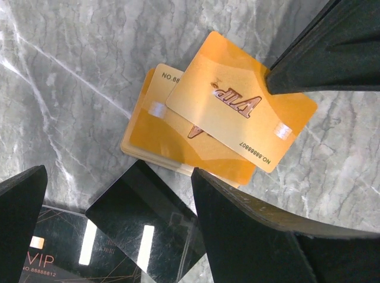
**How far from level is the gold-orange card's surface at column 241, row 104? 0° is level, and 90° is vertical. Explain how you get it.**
Normal (right, down, forward): [0.23, 0.18, -0.96]
Up: [0.26, 0.17, -0.95]
Result: 1°.

